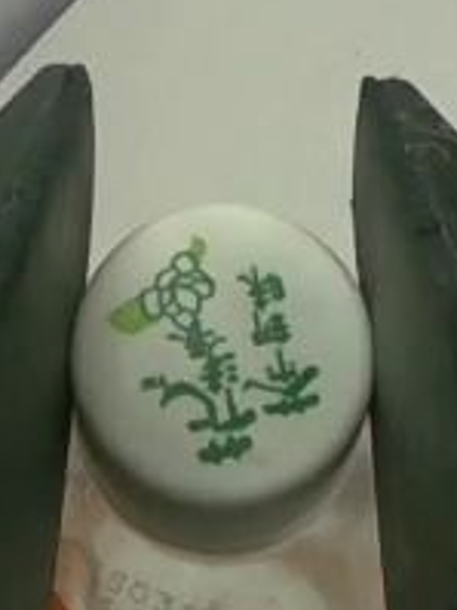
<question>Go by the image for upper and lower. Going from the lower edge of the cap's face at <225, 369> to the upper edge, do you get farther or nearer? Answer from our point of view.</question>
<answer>Farther.</answer>
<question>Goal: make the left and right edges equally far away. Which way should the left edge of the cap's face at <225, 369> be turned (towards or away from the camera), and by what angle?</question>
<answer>Turn it towards the camera by 2 deg.</answer>
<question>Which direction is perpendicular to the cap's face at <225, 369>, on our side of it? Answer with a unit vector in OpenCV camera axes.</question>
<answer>[-0.03, -0.33, -0.94]</answer>
